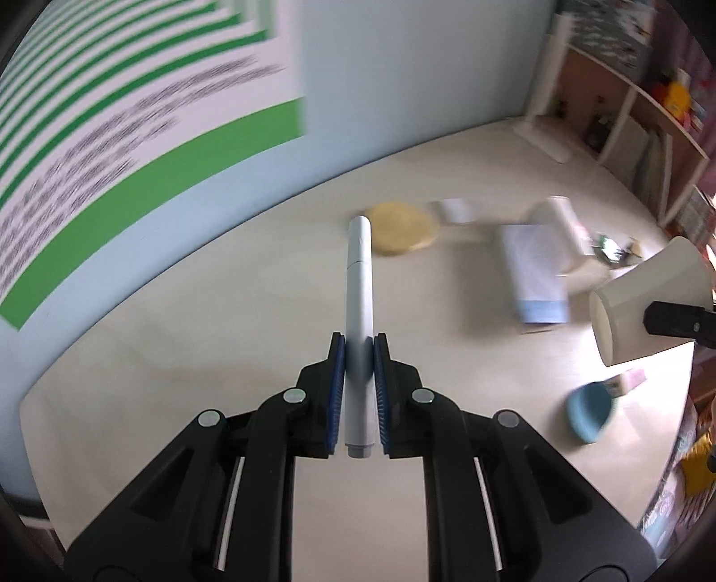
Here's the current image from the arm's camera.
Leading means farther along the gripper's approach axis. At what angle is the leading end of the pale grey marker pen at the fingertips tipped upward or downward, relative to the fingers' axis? 45 degrees up
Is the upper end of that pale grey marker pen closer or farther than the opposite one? farther
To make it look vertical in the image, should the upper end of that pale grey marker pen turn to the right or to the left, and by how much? 0 degrees
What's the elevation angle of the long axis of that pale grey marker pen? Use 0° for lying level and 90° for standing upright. 1 degree
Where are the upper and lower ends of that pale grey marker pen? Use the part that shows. (360, 215) and (359, 458)
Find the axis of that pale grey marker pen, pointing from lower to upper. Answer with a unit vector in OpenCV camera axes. [0.01, -0.88, 0.47]
